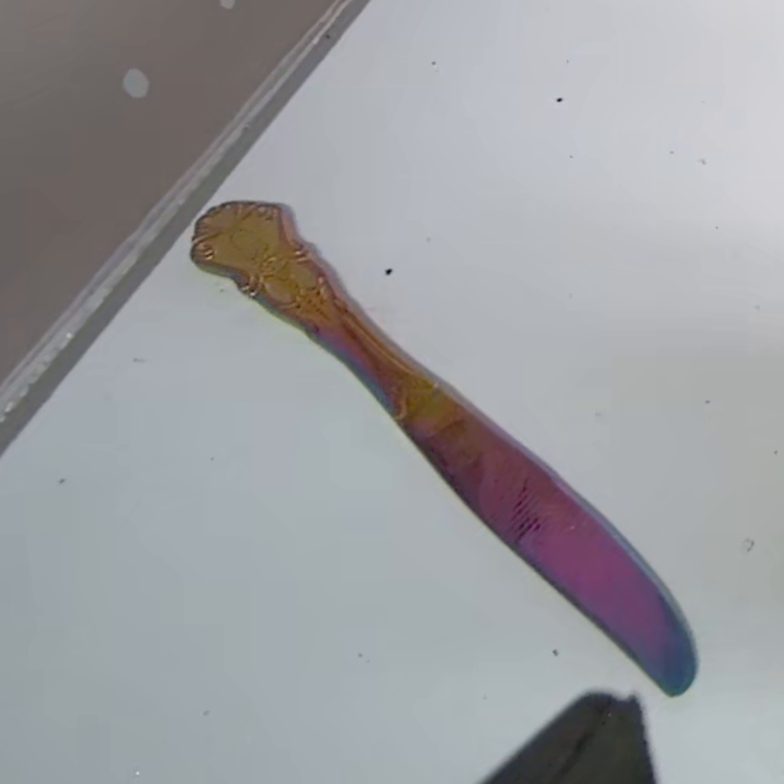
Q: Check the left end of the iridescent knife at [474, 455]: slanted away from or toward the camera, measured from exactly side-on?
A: Away from the camera
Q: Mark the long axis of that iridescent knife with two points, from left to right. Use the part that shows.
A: [215, 205] and [700, 671]
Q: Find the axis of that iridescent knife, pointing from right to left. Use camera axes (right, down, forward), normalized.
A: (-0.52, -0.57, 0.64)
